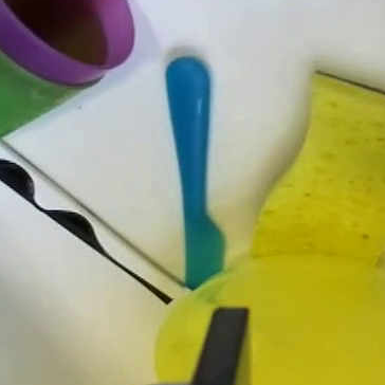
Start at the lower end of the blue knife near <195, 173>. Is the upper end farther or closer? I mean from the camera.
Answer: closer
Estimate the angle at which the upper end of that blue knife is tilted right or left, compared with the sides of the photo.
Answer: left by 5°
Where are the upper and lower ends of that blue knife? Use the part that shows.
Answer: <185, 55> and <205, 287>
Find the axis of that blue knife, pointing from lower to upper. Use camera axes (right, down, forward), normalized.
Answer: x=-0.07, y=-0.84, z=-0.53
